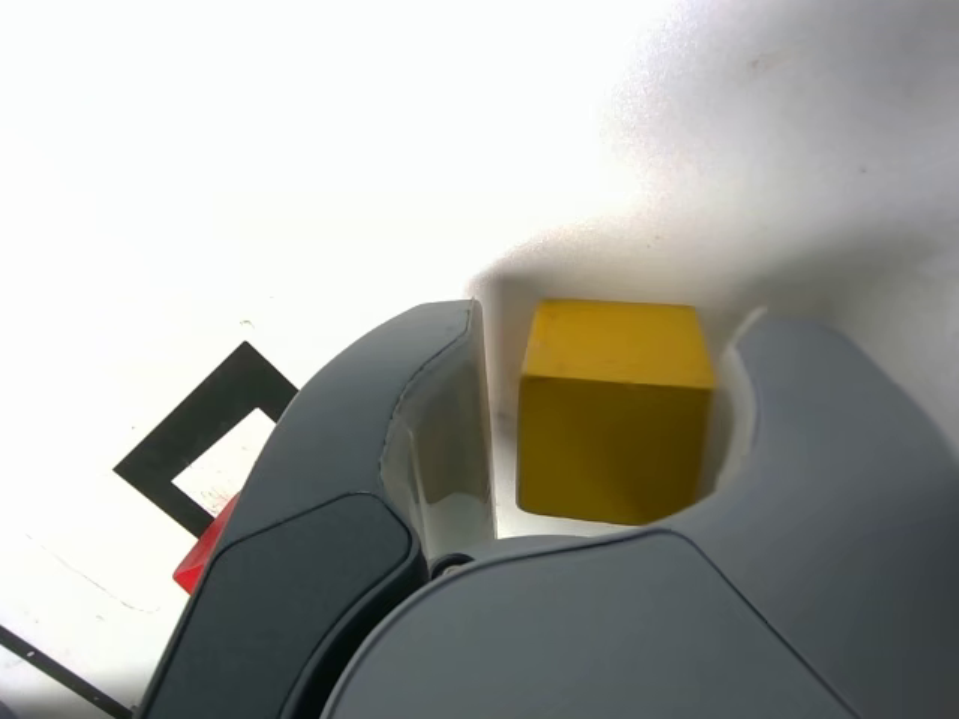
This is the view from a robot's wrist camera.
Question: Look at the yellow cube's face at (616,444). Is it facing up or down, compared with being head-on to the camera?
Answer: down

